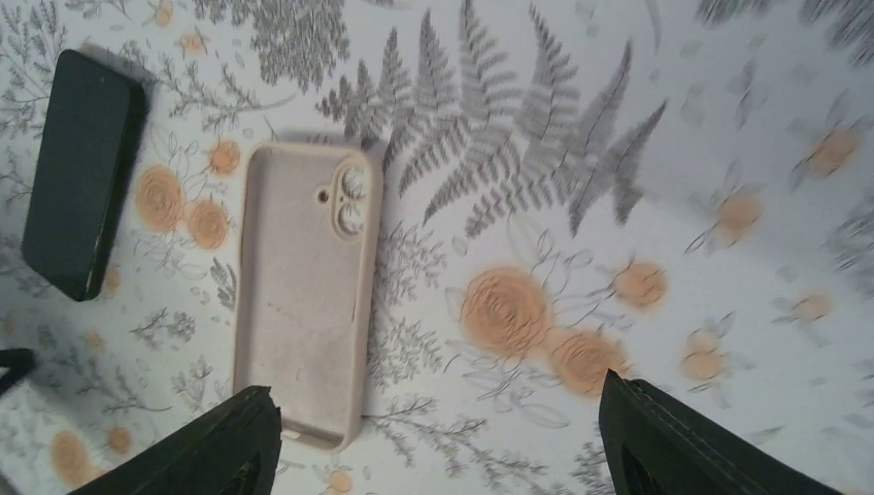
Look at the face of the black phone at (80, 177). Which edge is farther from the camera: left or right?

Left.

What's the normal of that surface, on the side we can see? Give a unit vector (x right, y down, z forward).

x=-0.34, y=0.08, z=-0.94

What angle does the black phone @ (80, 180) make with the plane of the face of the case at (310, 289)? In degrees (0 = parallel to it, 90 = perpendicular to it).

1 degree.

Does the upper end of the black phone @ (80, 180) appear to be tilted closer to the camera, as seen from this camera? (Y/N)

Y

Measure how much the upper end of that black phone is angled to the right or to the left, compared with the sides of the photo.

Right by 11 degrees.

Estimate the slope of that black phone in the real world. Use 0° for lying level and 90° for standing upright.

1 degree.

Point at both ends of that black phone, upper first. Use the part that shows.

(104, 60) and (57, 299)

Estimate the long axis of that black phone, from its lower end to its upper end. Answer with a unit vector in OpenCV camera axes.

x=0.35, y=-0.91, z=-0.20

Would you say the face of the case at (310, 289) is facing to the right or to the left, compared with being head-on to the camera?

Left.

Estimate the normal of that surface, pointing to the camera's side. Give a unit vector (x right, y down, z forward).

x=-0.35, y=0.05, z=-0.93

